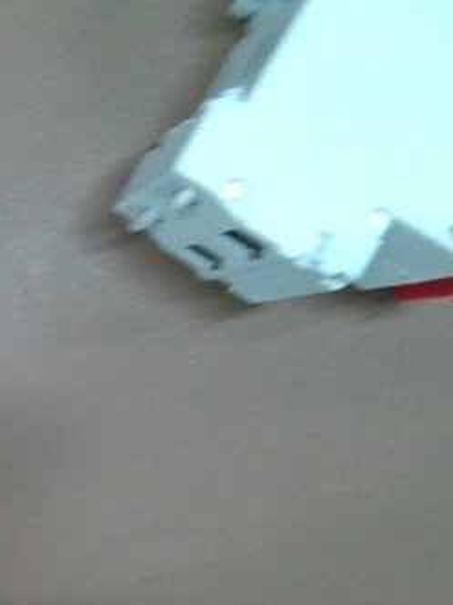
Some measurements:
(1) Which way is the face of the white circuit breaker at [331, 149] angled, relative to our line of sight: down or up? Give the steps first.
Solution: Normal (right, down, forward): (0.46, -0.08, -0.89)
Result: up
